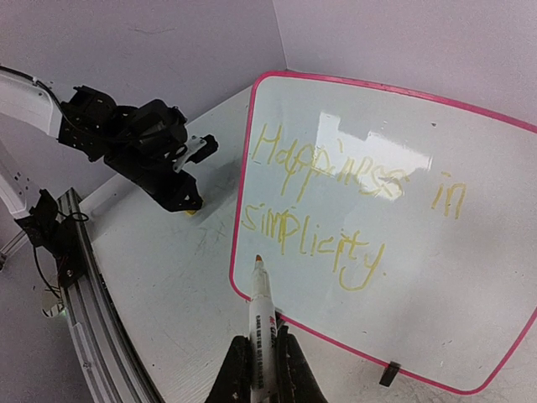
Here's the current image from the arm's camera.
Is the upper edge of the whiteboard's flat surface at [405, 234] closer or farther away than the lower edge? Closer.
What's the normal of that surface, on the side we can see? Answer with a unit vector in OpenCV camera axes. [-0.54, 0.24, -0.81]
